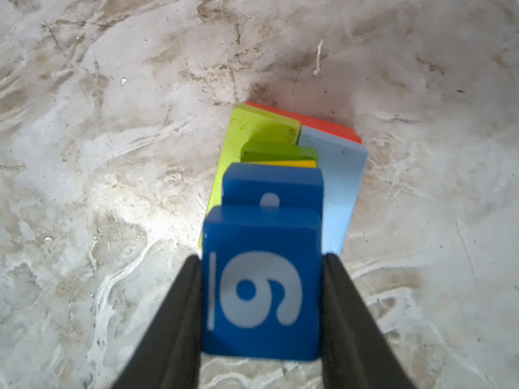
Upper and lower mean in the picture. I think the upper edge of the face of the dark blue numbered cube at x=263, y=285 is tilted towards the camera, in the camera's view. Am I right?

Yep

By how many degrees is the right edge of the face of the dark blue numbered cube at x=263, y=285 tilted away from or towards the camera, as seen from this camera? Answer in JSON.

{"direction": "towards", "degrees": 5}

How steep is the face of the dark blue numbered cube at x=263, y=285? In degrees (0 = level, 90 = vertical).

8 degrees

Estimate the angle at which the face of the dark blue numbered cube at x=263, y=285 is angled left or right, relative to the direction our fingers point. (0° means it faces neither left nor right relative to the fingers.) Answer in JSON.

{"direction": "left", "degrees": 6}

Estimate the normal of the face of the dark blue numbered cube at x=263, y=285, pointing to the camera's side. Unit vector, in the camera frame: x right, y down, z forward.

(-0.09, 0.21, -0.97)

